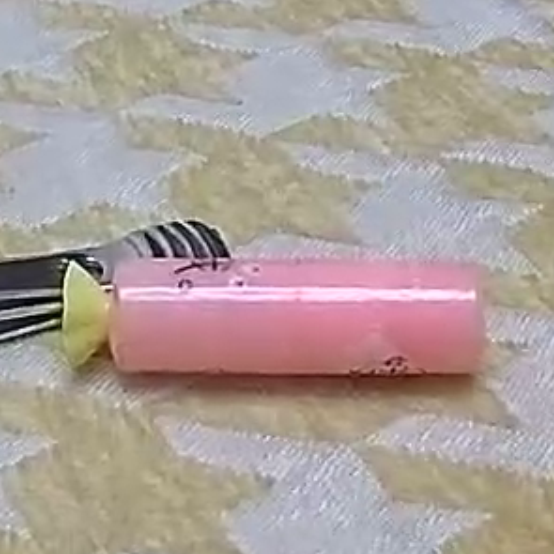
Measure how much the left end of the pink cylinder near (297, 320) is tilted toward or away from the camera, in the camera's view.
Toward the camera by 2 degrees.
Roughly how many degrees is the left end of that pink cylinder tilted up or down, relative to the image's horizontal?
Up by 1 degree.
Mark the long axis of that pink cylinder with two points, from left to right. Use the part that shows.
(109, 318) and (485, 321)
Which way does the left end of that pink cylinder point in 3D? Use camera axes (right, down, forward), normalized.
x=-1.00, y=-0.01, z=-0.03
